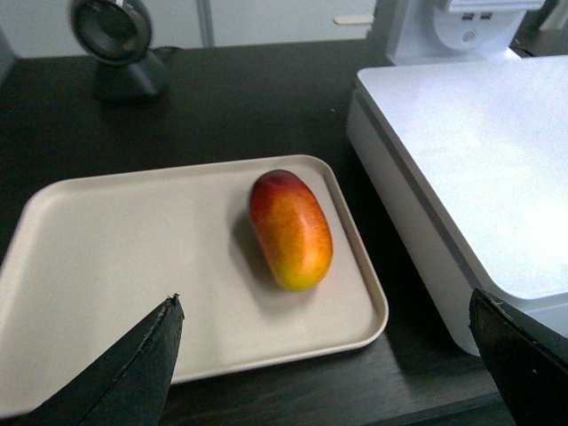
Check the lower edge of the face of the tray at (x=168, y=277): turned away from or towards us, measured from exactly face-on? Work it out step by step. Normal (right, down, forward): [0.00, -0.68, -0.73]
Result: towards
